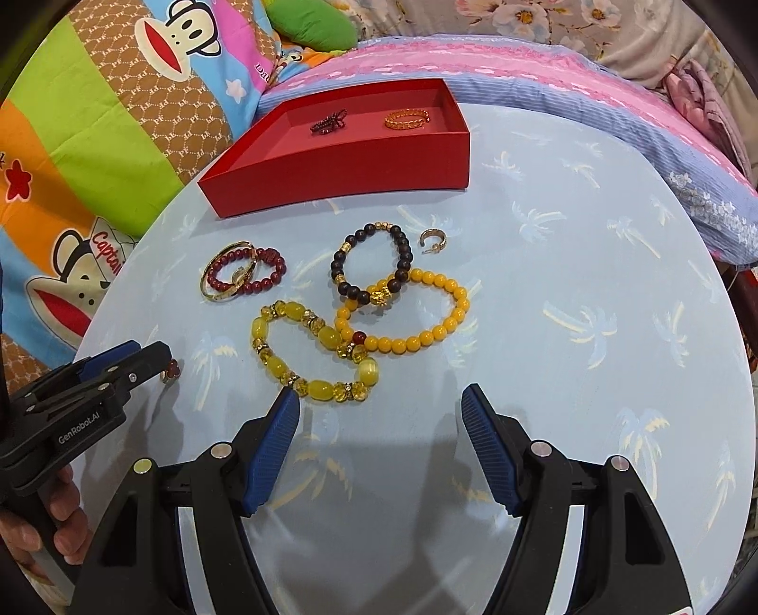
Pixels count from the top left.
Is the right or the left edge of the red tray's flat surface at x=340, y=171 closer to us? The right edge
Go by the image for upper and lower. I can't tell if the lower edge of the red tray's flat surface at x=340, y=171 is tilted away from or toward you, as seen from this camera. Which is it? Away from me
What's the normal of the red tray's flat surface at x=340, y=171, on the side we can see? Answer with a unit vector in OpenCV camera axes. [-0.07, 0.85, -0.52]
